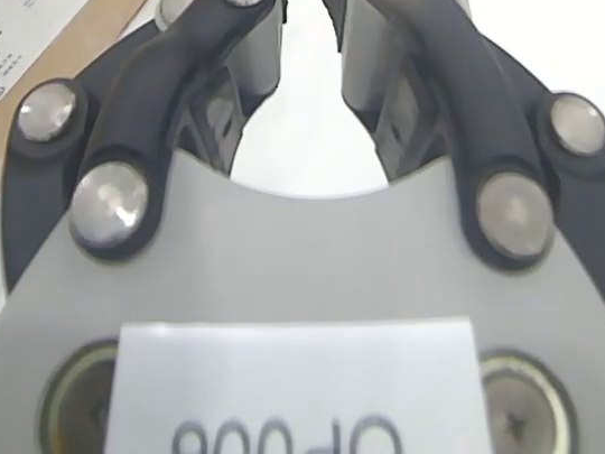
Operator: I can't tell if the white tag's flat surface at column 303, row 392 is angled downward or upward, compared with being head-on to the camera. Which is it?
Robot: up
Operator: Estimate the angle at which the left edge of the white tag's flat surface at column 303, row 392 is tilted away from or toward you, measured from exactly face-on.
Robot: 1° away
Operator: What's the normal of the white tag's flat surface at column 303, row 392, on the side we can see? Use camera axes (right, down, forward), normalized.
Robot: (-0.01, -0.41, -0.91)
